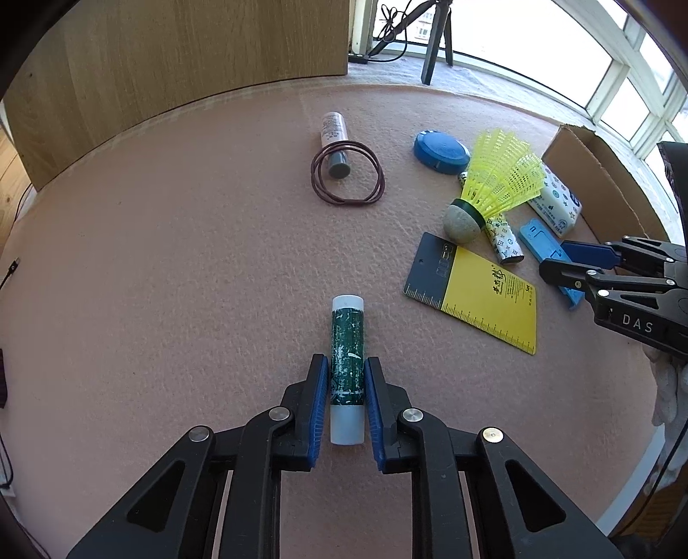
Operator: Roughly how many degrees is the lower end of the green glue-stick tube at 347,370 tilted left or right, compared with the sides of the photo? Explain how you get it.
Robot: Ends: lower 347,444; upper 347,295
Result: 0°
